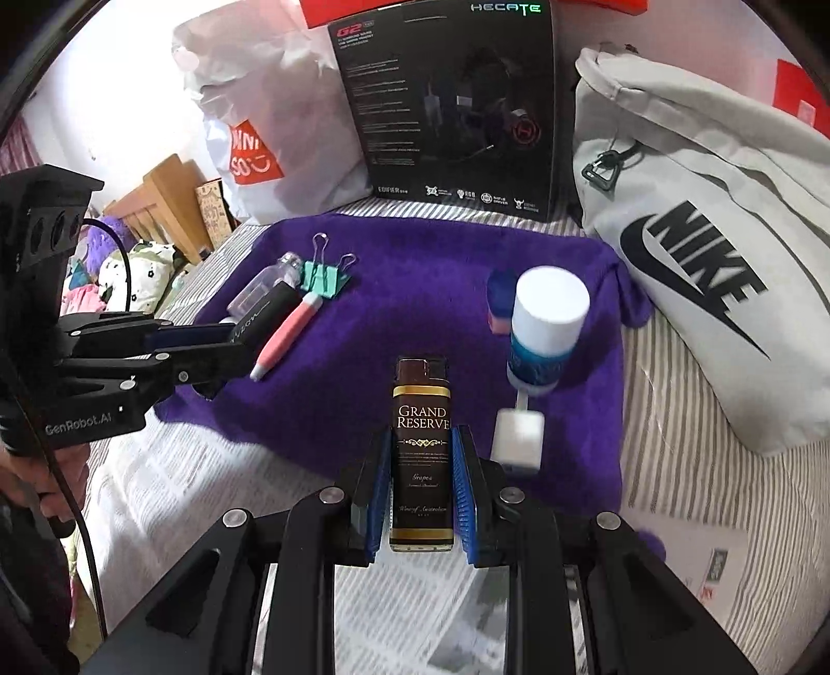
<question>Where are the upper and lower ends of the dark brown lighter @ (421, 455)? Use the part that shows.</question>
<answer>(419, 356) and (424, 552)</answer>
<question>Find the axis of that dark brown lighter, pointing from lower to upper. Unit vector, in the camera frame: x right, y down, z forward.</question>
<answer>(-0.02, -0.85, 0.52)</answer>
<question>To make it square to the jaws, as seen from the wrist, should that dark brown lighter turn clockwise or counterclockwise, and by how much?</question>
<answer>turn it clockwise by 2 deg</answer>
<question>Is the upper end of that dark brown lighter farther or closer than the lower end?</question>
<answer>farther</answer>
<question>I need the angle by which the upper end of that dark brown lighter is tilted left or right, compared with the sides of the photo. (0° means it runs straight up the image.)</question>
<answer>left by 2 deg</answer>
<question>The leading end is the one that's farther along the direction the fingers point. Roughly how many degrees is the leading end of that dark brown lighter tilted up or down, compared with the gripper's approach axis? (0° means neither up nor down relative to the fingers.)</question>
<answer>up by 47 deg</answer>
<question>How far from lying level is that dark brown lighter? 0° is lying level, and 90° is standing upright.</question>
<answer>6 deg</answer>
